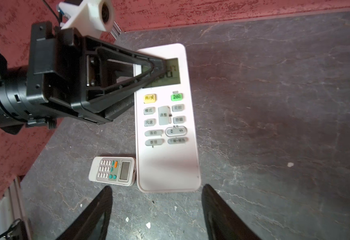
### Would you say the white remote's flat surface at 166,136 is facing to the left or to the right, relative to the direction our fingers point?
Left

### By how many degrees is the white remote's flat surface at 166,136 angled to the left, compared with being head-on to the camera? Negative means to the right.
4

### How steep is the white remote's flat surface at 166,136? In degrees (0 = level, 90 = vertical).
24 degrees

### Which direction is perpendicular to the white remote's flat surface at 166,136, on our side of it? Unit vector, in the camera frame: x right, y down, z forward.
(-0.02, -0.19, -0.98)

